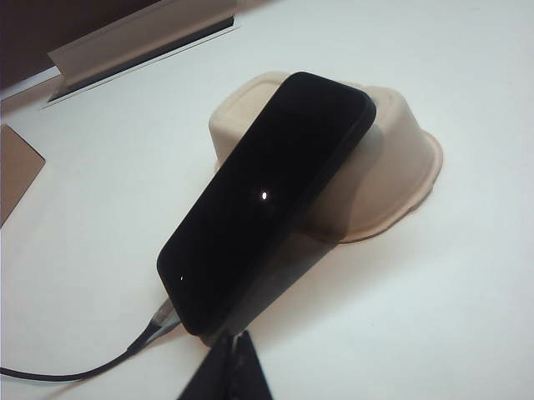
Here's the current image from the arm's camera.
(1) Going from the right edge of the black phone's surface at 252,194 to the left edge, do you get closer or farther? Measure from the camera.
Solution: farther
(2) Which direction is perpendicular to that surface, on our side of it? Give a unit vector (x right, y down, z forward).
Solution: [-0.56, -0.38, -0.73]
